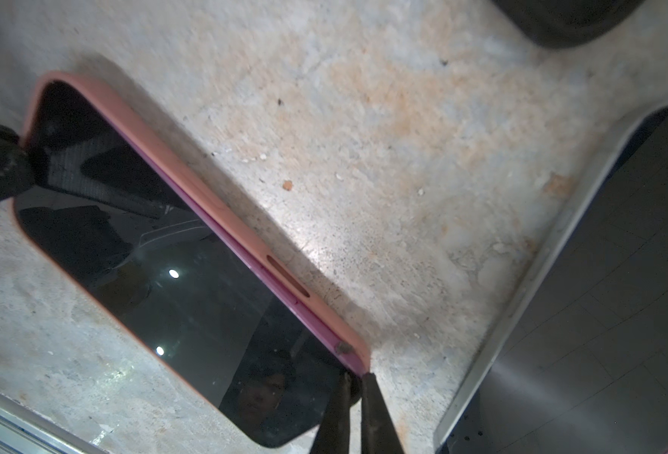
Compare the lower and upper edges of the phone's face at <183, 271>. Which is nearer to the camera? The upper edge
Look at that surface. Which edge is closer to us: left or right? The right edge
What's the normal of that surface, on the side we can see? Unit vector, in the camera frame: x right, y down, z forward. [-0.24, 0.26, -0.93]
